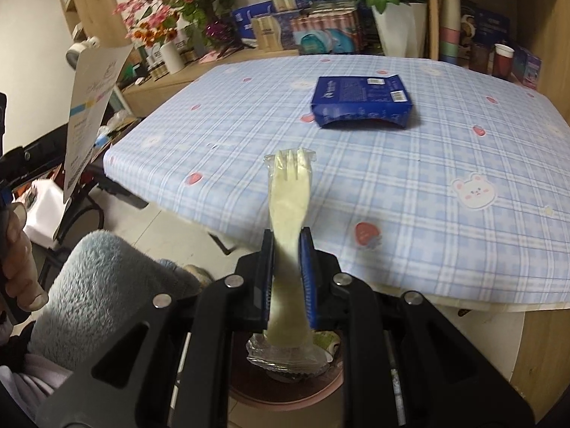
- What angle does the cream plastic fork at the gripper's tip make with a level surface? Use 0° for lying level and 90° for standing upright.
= 13°
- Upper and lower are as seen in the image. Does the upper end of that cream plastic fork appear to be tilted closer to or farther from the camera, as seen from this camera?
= farther from the camera
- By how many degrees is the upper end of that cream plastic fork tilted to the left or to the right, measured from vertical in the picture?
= to the right by 2°
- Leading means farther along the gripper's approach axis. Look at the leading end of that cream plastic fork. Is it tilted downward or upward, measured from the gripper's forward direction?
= upward
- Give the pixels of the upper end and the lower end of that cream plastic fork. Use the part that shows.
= (x=291, y=148) and (x=285, y=346)
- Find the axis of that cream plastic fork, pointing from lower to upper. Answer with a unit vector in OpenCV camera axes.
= (0.03, -0.93, 0.37)
